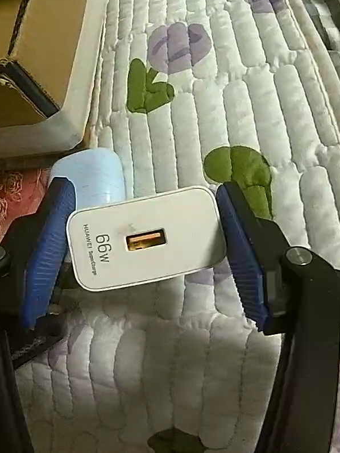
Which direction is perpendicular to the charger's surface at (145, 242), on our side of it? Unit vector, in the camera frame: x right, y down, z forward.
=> [0.04, -0.08, -1.00]
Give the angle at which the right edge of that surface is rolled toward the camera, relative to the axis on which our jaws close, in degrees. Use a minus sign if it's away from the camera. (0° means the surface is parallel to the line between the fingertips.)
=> 2
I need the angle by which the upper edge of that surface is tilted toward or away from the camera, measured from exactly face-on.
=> Away from the camera by 2°.
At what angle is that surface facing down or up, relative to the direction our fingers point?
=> Up by 41°.
